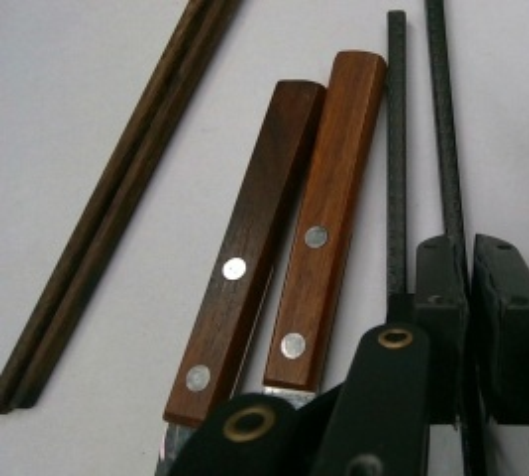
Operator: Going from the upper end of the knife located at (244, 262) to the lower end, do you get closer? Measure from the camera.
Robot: yes
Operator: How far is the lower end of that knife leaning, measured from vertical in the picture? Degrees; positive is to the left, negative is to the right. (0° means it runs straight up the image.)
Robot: 19
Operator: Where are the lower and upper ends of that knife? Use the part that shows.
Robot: (173, 474) and (306, 79)
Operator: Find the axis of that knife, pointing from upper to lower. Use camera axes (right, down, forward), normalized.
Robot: [-0.28, 0.92, -0.27]
